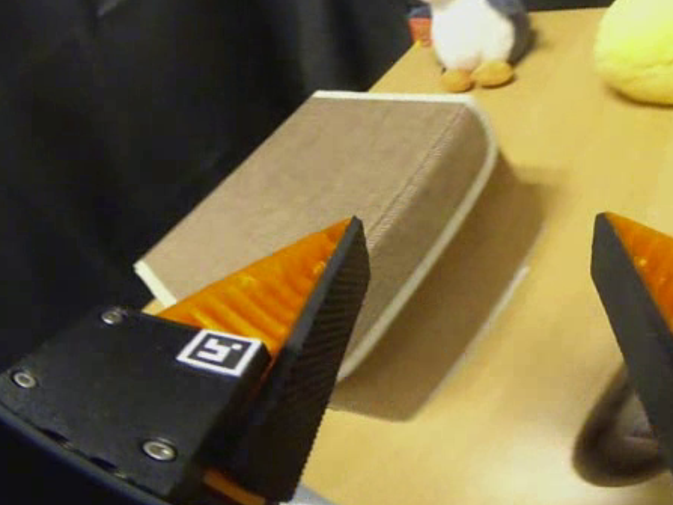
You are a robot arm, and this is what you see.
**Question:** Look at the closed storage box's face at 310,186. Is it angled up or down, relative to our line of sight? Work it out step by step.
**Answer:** Normal (right, down, forward): x=-0.53, y=-0.47, z=-0.71
Result: up

